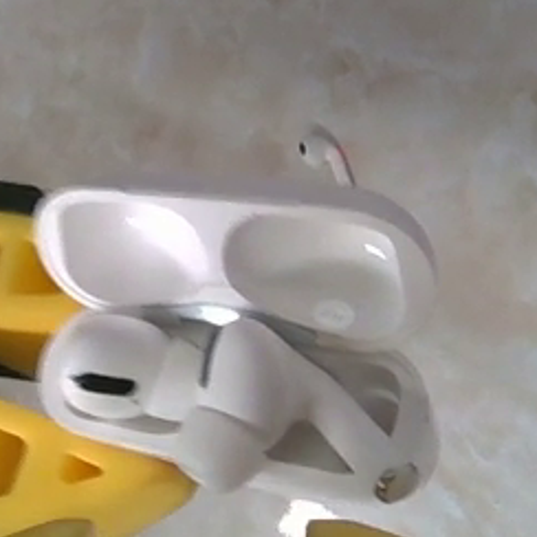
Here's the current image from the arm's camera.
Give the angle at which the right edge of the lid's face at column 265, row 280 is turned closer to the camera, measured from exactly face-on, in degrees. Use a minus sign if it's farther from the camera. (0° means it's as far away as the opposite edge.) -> 25
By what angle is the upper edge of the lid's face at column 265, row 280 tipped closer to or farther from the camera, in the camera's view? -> closer by 32°
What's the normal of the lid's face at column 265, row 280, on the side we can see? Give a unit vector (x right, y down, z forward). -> x=-0.36, y=0.49, z=-0.80
